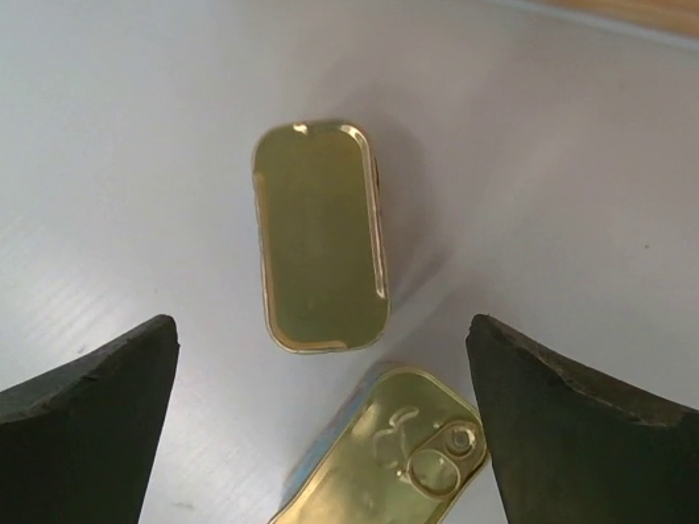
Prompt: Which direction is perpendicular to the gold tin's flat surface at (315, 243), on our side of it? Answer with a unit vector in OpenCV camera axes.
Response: (0.01, -0.08, -1.00)

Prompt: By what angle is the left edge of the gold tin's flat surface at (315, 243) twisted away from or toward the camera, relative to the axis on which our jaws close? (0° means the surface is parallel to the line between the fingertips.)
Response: 2 degrees away

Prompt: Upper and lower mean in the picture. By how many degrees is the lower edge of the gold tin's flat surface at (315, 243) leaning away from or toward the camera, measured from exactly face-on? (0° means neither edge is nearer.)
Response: 7 degrees toward

